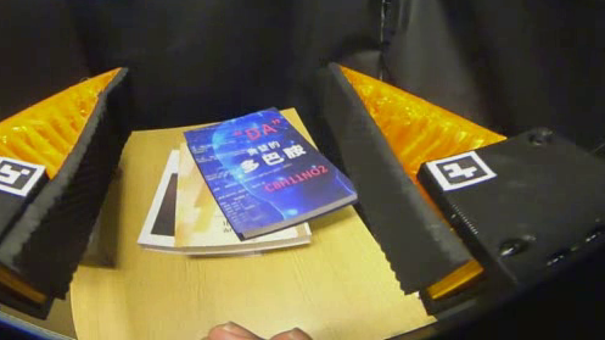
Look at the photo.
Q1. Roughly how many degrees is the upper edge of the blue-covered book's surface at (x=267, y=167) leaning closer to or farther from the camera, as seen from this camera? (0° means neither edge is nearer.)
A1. 38° farther

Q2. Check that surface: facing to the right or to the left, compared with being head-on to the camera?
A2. Left

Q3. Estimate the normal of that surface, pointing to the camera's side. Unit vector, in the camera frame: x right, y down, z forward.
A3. (-0.09, -0.59, -0.80)

